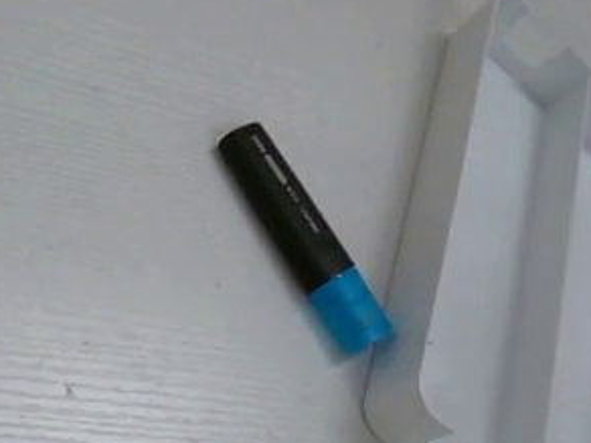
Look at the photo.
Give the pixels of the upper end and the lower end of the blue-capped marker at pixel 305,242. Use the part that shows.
234,129 and 371,349
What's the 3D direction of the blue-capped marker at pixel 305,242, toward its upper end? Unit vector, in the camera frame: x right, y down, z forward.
x=-0.54, y=-0.83, z=0.14
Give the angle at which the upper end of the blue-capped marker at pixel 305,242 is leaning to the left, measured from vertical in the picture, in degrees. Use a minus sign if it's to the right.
32
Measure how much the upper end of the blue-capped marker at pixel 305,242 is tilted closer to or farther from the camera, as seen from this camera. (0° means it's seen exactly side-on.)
7° farther from the camera.
